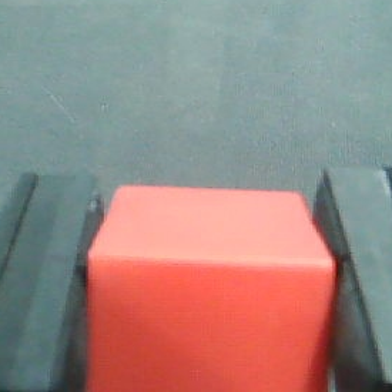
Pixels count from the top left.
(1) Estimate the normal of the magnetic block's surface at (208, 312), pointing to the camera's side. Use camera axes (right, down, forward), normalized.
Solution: x=-0.02, y=0.42, z=-0.91
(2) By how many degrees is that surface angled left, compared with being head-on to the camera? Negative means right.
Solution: 0
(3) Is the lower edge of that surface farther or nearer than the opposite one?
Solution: farther
